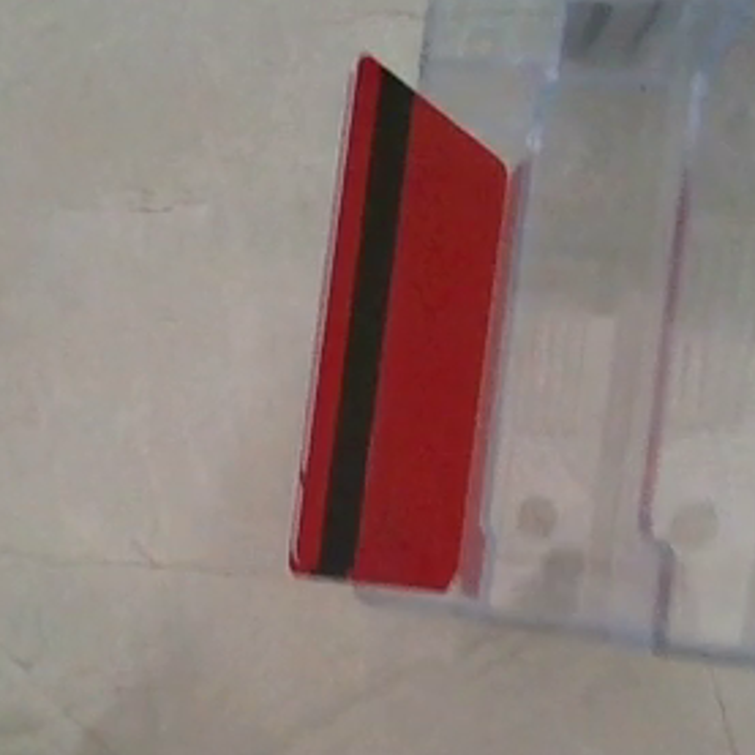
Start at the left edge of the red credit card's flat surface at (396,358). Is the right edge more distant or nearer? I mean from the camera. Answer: more distant
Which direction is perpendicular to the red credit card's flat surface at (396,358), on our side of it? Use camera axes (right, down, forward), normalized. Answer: x=0.82, y=0.00, z=-0.57
